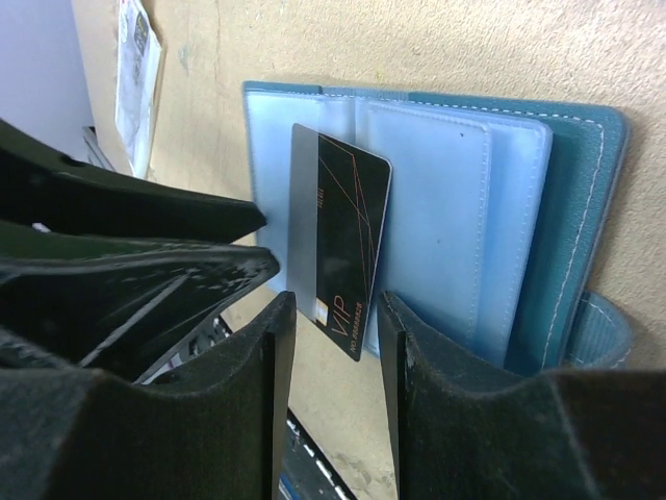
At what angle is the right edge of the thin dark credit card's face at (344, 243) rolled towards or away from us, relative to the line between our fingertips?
52 deg towards
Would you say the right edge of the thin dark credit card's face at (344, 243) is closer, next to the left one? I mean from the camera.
yes
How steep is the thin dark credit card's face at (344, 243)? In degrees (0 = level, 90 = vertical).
2 deg
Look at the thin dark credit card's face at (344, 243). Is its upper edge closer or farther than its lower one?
closer
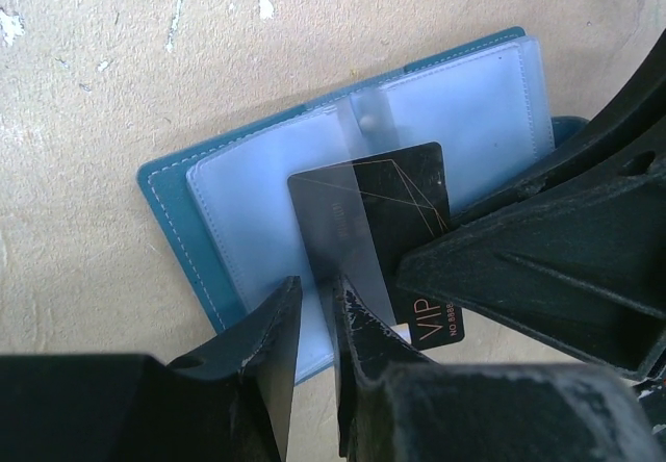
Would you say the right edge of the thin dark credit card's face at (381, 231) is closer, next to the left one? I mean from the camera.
no
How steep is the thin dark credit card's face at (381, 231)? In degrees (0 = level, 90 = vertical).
15 deg
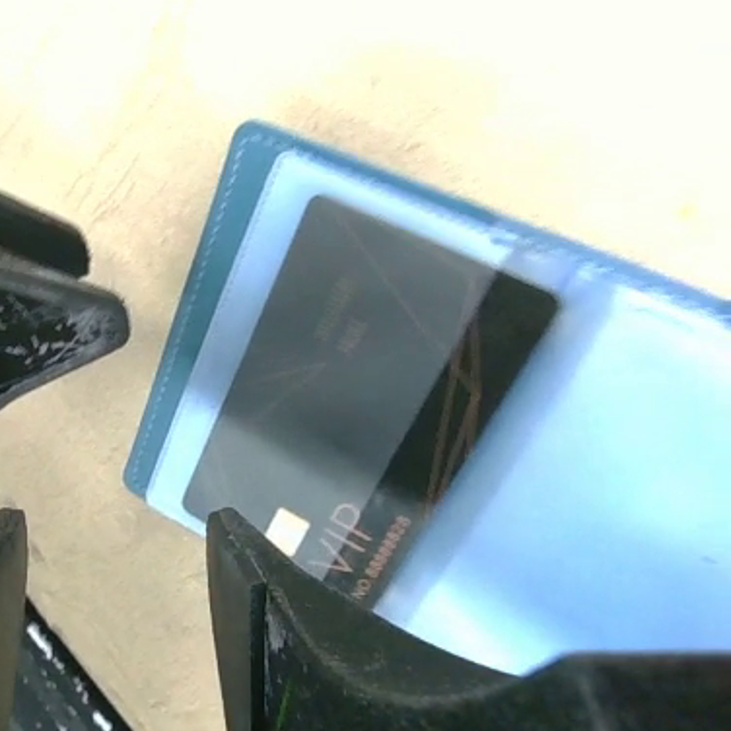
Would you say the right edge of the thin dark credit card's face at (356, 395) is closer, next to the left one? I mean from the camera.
yes
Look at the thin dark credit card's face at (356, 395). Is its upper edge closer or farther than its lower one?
closer
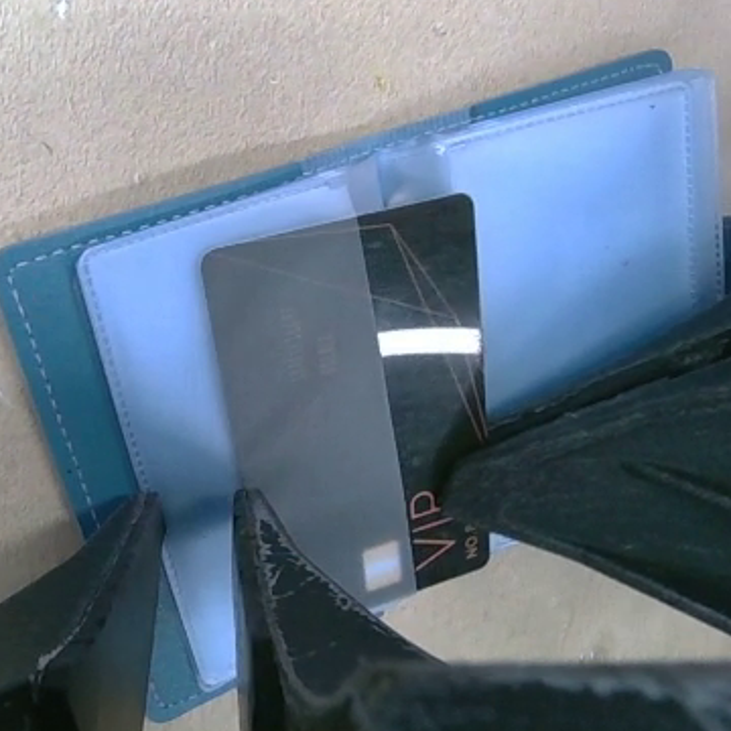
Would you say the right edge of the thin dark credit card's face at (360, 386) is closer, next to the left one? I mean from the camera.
no
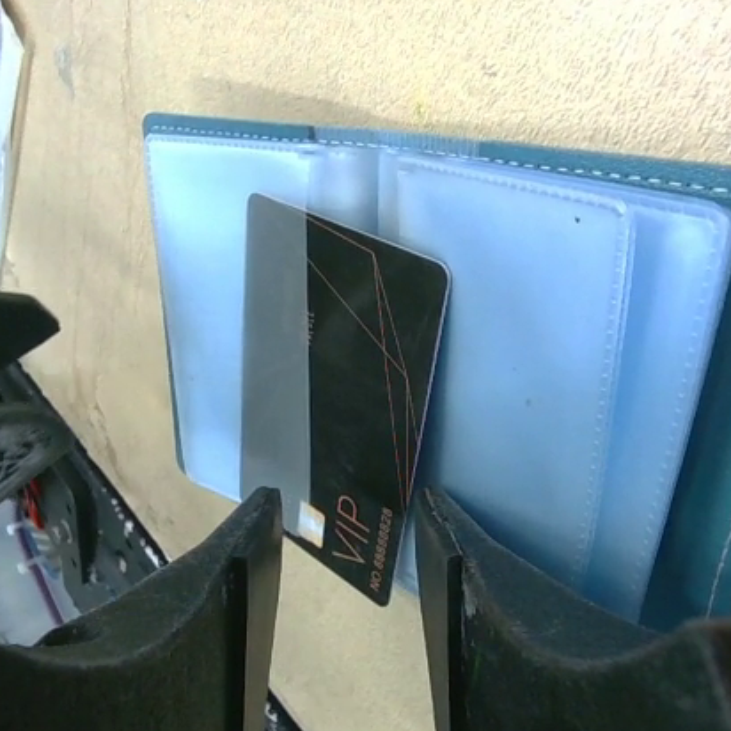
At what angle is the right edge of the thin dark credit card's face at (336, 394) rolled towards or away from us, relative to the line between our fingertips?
45 deg towards
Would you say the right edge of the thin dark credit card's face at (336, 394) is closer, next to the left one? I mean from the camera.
yes
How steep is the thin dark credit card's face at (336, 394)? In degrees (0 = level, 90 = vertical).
4 deg
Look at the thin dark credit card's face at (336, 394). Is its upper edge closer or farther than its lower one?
closer
